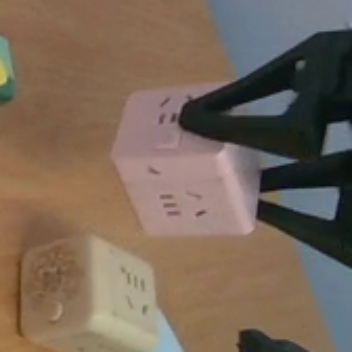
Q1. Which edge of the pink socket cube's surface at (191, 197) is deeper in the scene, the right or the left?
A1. Left

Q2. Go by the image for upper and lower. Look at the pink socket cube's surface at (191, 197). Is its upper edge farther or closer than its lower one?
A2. Closer

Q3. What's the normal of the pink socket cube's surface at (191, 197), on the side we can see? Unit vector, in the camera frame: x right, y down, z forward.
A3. [-0.18, 0.72, -0.67]

